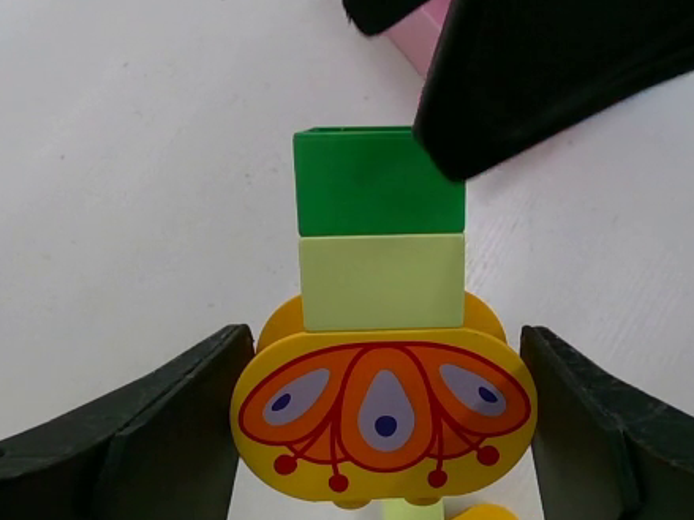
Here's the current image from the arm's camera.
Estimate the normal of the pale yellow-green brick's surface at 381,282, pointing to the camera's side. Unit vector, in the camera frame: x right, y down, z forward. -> [-0.05, 0.21, -0.98]
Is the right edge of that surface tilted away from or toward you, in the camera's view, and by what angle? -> 0°
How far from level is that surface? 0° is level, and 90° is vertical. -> 35°
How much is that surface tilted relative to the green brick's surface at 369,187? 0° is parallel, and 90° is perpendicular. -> 4°
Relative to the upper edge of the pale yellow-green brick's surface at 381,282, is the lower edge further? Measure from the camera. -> yes
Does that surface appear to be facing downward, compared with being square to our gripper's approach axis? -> no
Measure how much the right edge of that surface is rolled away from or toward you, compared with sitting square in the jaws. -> 3° away from me
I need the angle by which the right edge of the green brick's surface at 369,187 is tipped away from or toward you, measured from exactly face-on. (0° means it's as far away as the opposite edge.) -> 1° toward me
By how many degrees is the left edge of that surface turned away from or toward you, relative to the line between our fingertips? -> 2° toward me
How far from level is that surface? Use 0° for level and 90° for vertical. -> 31°
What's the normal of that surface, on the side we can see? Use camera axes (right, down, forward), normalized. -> [-0.06, 0.14, -0.99]
